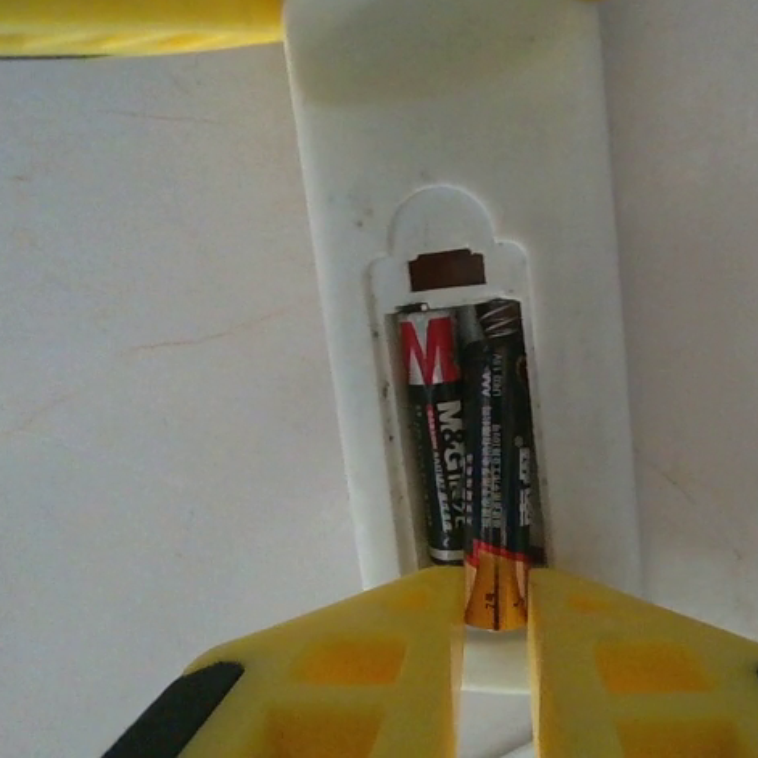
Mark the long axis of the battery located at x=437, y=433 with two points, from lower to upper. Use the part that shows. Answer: x=449, y=565 and x=425, y=305
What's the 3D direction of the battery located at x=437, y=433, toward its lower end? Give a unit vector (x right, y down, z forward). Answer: [0.10, 0.98, 0.15]
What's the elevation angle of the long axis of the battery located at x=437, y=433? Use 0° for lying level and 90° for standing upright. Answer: 0 deg
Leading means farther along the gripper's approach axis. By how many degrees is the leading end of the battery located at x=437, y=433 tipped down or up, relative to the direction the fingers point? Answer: 72 deg up
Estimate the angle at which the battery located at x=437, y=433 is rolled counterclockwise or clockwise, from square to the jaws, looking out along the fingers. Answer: 5 deg counterclockwise
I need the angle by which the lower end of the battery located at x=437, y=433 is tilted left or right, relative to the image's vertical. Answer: 5 deg right
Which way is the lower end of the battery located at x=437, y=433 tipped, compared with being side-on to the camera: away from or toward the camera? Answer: away from the camera
